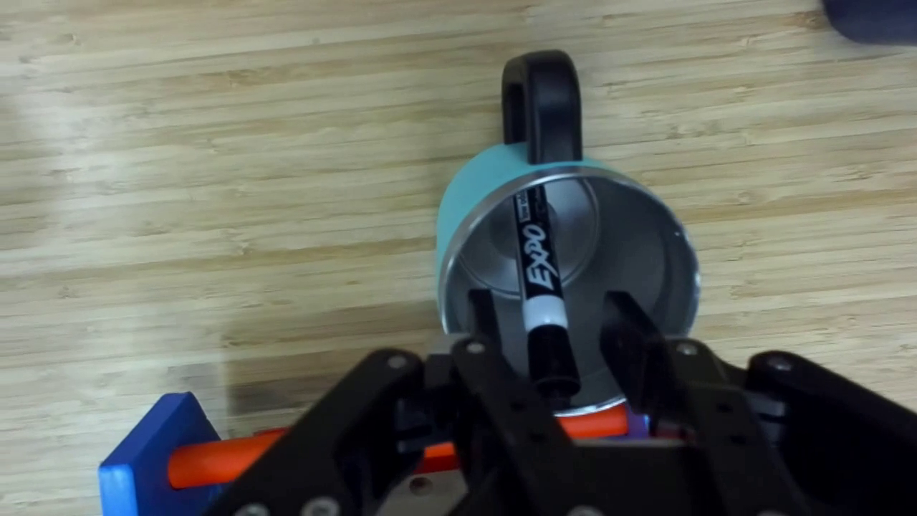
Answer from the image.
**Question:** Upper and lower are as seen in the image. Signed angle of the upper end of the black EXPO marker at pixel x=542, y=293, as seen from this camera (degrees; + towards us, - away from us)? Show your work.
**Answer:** Ends: upper x=526, y=188; lower x=559, y=402
Axis, lower to upper (right, down, forward): [-0.05, -0.83, 0.55]
Result: -30

